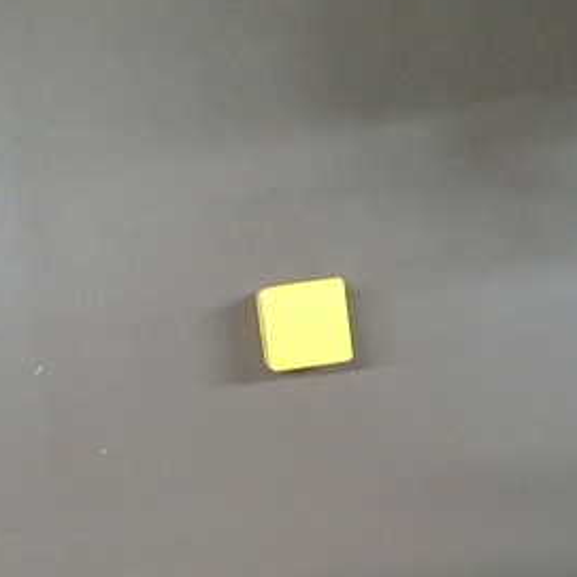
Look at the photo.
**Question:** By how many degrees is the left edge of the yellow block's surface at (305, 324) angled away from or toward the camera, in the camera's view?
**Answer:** 6° toward the camera.

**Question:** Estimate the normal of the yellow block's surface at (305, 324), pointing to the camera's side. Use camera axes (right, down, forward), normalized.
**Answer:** x=0.09, y=-0.04, z=-1.00

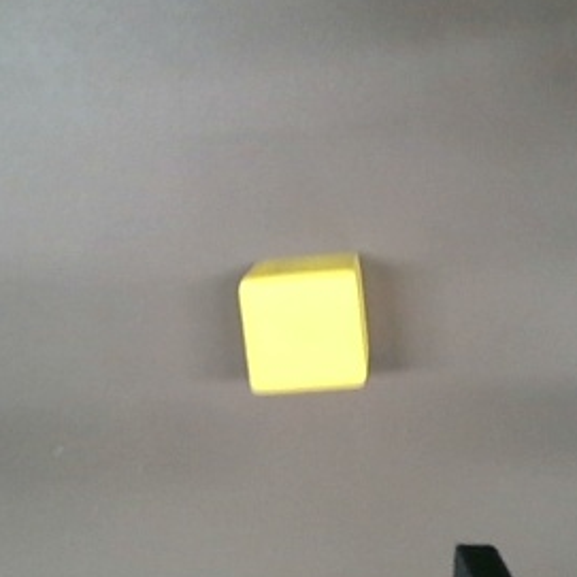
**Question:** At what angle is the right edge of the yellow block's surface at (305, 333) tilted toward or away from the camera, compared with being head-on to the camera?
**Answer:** 5° toward the camera.

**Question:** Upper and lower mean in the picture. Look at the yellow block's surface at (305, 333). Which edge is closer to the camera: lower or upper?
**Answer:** The upper edge.

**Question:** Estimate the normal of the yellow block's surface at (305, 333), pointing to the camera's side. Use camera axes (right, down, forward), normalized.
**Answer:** x=-0.11, y=0.20, z=-0.97

